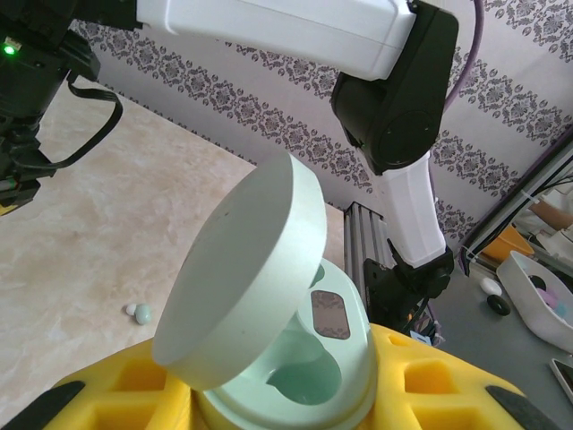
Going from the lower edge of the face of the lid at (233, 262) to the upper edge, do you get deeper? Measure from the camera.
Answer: Yes
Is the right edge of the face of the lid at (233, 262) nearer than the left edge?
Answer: Yes
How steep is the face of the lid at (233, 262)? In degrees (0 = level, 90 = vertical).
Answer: 71 degrees
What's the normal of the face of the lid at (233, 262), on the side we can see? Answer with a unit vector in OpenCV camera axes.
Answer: x=-0.70, y=-0.60, z=-0.39
